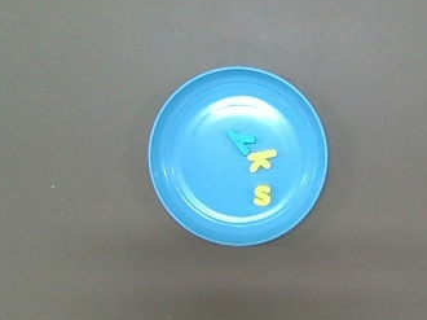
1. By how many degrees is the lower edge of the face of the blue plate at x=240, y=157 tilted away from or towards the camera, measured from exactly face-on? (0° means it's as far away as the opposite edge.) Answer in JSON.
{"direction": "away", "degrees": 3}
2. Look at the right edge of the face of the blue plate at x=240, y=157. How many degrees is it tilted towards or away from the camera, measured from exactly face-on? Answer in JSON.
{"direction": "towards", "degrees": 2}
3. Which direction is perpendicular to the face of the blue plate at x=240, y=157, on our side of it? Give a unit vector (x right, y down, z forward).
(-0.09, 0.06, -0.99)
